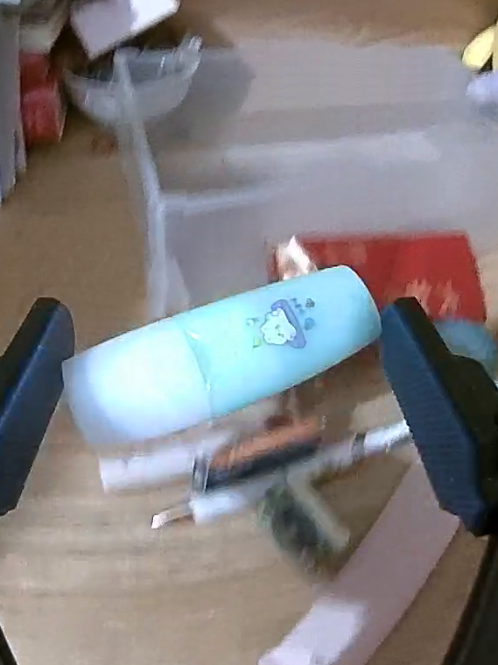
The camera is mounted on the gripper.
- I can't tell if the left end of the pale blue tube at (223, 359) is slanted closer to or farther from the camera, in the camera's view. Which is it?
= Closer
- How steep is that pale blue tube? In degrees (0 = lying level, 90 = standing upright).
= 6°
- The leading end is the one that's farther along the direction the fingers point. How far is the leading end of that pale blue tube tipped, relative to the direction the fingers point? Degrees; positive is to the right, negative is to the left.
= 68
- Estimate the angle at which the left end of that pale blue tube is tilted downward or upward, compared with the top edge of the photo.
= Down by 22°
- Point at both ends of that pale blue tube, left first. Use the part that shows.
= (72, 413) and (371, 295)
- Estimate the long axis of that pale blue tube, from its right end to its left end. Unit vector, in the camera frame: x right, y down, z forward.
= (-0.90, 0.37, -0.25)
